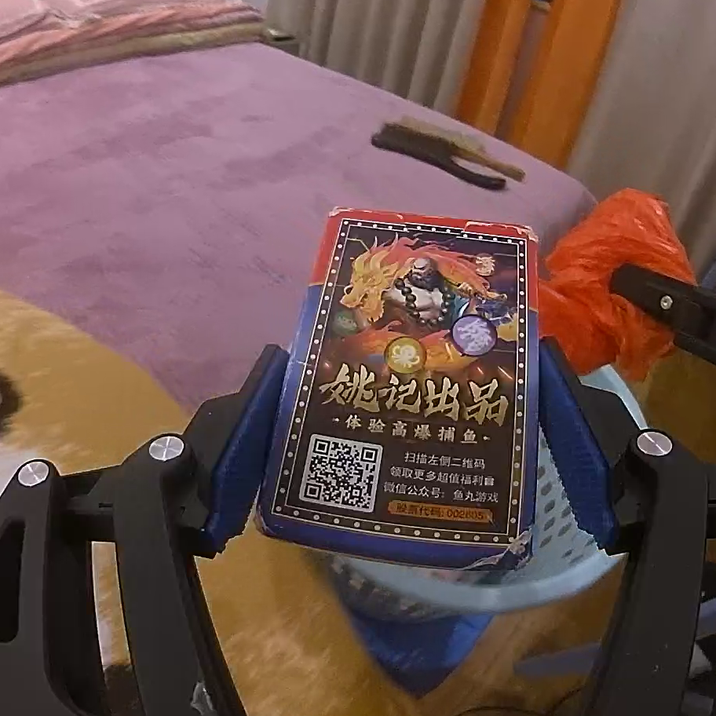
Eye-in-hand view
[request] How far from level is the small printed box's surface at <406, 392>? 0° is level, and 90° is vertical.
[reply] 21°
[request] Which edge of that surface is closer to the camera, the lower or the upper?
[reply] Lower
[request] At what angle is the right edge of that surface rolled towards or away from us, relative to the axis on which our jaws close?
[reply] Towards by 1°
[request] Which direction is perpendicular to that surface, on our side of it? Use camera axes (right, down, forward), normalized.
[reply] (-0.10, -0.44, -0.89)
